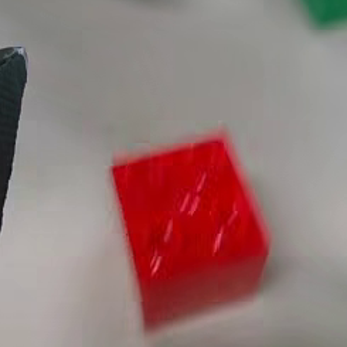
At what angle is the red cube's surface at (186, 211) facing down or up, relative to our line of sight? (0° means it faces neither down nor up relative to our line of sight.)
Up by 22 deg
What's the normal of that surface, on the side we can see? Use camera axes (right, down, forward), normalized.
x=0.05, y=-0.43, z=-0.90
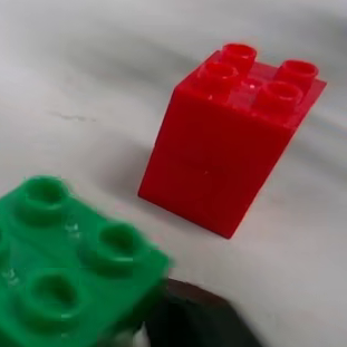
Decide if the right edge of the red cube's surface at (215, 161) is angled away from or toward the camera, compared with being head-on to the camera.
Toward the camera
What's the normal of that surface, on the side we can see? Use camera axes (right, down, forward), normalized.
x=-0.38, y=0.44, z=-0.81
